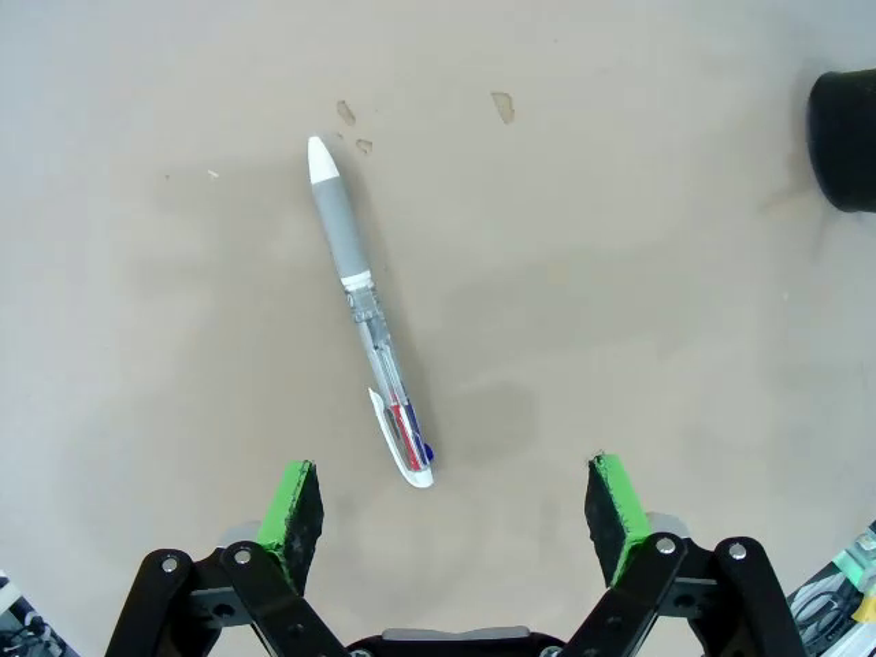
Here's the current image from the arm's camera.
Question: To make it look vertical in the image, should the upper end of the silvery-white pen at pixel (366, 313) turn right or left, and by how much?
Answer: Turn it right by 16 degrees

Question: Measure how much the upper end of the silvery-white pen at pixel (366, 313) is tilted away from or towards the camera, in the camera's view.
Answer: Towards the camera by 15 degrees

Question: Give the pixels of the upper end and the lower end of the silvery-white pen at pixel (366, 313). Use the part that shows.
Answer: (316, 135) and (420, 488)

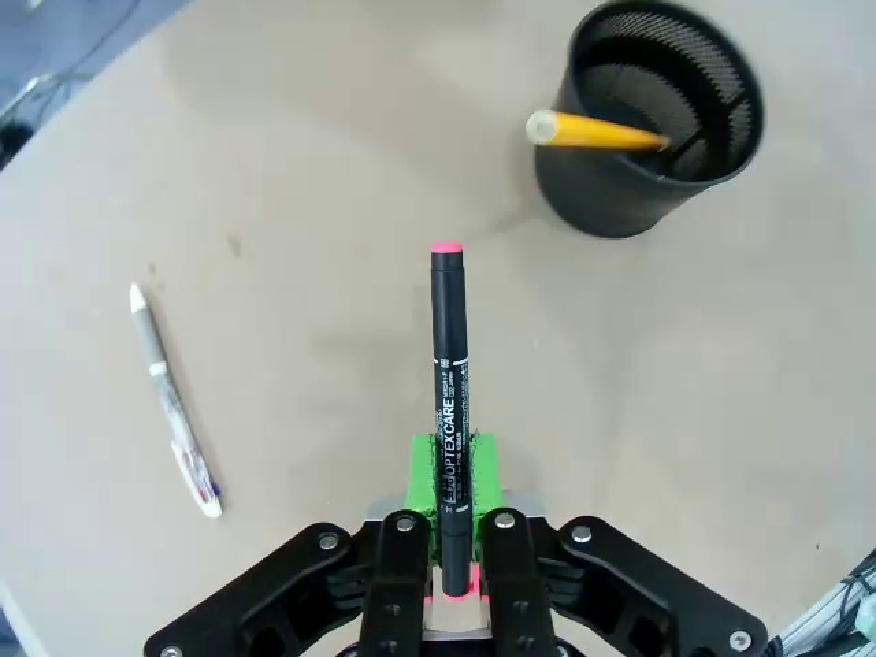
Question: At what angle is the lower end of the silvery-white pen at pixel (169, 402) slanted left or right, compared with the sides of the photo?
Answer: Right by 19 degrees

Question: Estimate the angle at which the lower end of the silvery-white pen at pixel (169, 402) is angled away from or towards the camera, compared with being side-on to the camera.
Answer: Towards the camera by 3 degrees

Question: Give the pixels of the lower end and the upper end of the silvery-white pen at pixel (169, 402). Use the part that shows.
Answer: (214, 518) and (135, 283)

